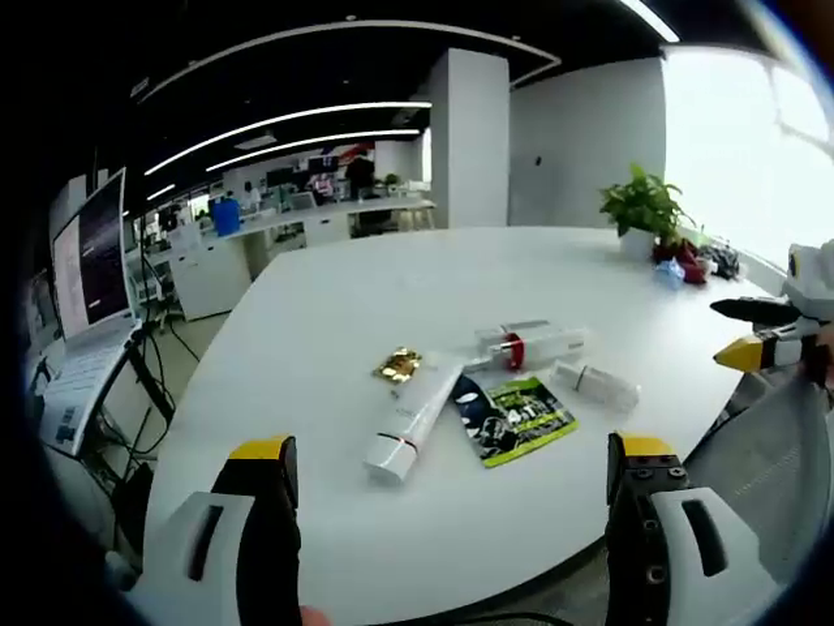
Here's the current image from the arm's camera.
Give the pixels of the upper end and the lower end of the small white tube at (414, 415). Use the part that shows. (448, 350) and (379, 478)
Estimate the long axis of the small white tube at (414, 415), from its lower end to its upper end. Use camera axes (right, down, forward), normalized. [0.38, -0.44, 0.81]
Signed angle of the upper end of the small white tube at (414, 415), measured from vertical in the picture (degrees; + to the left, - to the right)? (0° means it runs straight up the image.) -28
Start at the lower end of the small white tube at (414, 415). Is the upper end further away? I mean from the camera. yes
